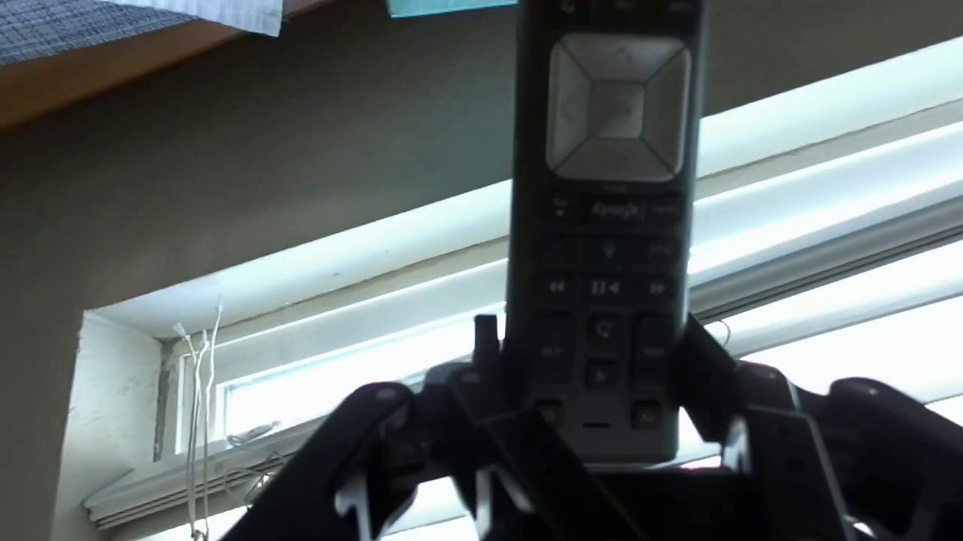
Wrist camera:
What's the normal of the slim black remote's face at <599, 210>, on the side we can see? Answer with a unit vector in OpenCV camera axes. (0.01, 0.16, -0.99)
